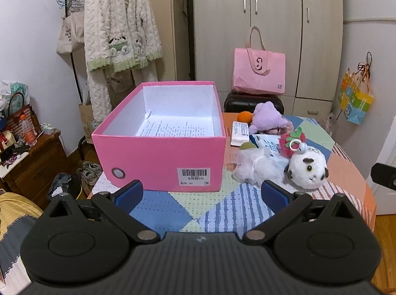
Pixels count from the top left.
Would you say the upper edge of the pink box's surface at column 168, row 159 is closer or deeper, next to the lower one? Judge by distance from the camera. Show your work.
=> Normal (right, down, forward): [-0.03, 0.58, -0.82]
Result: Closer
